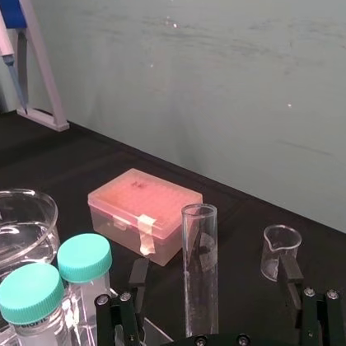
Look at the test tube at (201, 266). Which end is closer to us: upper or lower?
upper
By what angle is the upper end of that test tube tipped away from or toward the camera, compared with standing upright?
away by 17 deg
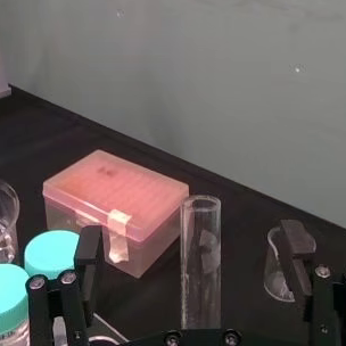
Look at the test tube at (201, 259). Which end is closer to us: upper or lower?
upper
